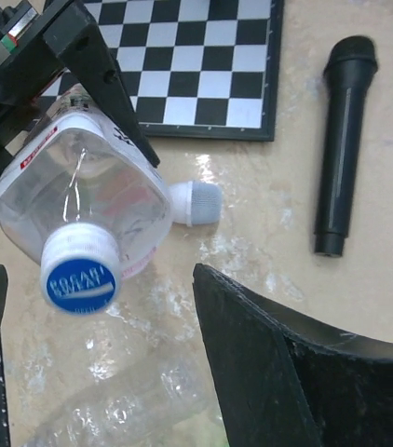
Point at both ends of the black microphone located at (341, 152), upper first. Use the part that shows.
(354, 36) and (329, 256)
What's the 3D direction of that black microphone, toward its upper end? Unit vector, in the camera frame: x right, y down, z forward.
(0.15, -0.97, 0.19)
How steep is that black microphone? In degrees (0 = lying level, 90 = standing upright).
3 degrees
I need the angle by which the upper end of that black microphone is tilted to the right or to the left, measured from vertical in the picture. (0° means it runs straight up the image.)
6 degrees right
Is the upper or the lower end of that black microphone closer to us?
lower
